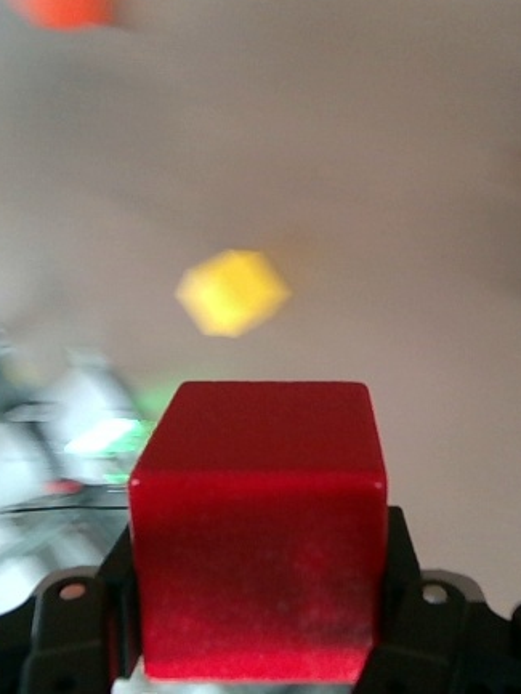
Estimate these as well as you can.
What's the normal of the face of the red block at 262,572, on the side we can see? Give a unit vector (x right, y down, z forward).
[-0.07, 0.27, -0.96]

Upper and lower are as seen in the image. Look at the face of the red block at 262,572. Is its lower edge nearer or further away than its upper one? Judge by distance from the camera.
Further away

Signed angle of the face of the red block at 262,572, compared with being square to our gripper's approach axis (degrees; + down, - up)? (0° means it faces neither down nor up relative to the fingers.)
6

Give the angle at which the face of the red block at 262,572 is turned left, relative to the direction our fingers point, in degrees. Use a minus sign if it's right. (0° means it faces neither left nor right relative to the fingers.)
0

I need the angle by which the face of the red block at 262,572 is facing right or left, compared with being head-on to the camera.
Left by 4 degrees

